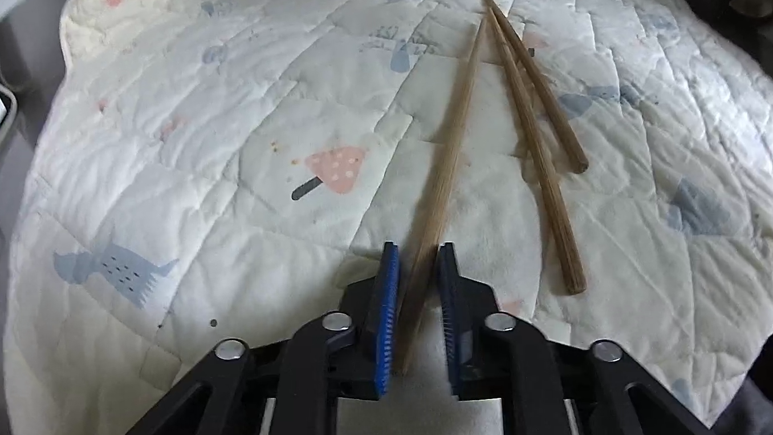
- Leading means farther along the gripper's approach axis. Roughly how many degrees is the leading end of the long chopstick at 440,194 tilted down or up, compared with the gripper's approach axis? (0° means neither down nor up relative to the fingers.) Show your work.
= Ends: upper 482,13; lower 393,373
Axis, lower to upper (right, down, forward): (0.28, -0.81, 0.52)
Fingers: (0.08, -0.40, 0.91)
Result: 33° up.
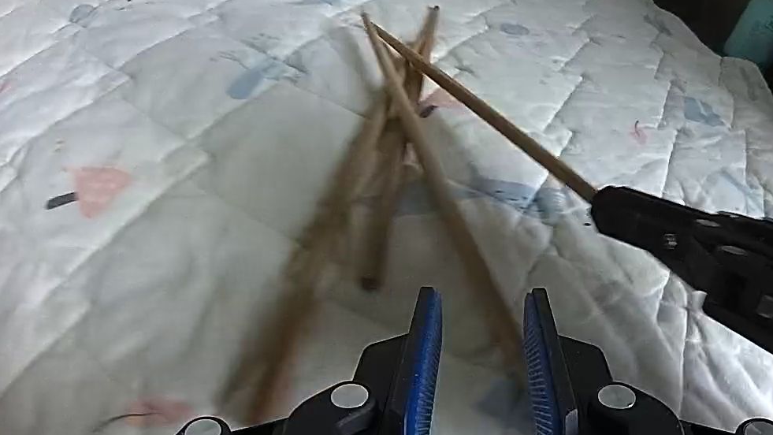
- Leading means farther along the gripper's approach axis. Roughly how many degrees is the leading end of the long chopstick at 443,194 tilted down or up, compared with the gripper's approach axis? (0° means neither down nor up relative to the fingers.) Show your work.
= Ends: upper 364,15; lower 526,371
Axis, lower to upper (right, down, forward): (-0.26, -0.76, 0.59)
Fingers: (0.18, -0.34, 0.93)
Result: 35° up.
